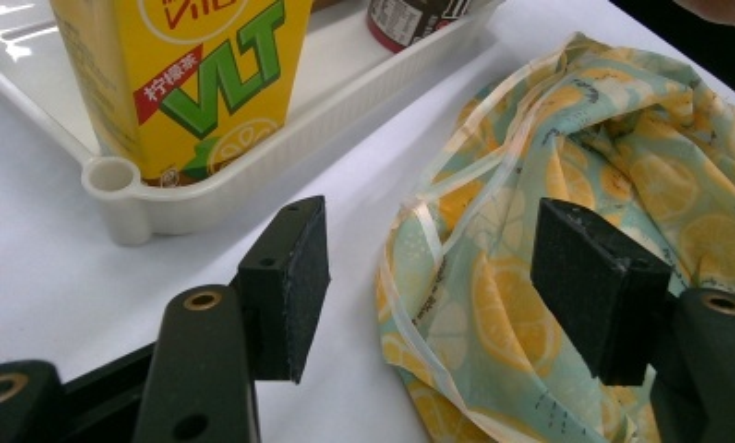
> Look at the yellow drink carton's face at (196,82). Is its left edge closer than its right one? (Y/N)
Y
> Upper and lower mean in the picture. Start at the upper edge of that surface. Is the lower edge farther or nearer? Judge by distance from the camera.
Farther
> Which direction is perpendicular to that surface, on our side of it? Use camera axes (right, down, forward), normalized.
x=0.68, y=0.70, z=-0.21
